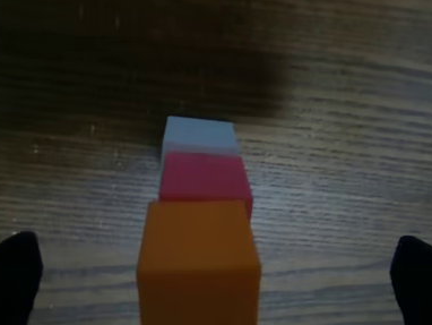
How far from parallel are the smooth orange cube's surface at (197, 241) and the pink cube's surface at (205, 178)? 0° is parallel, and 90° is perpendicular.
5 degrees
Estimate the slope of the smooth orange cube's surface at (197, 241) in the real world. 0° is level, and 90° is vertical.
80 degrees
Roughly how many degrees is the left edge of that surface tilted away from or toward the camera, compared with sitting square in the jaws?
2 degrees toward the camera
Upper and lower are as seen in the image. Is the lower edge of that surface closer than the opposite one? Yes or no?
yes
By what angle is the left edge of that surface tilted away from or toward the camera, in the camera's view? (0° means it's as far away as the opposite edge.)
0 degrees
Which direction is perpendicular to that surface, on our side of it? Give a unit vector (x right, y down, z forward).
(0.02, -0.83, -0.56)
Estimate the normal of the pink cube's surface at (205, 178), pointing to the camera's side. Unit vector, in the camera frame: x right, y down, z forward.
(0.08, -0.85, -0.51)
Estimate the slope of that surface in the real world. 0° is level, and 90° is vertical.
83 degrees
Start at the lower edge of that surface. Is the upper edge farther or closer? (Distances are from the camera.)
farther
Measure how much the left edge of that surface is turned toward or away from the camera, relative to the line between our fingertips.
5 degrees toward the camera
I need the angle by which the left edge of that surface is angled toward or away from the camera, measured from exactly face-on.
7 degrees toward the camera
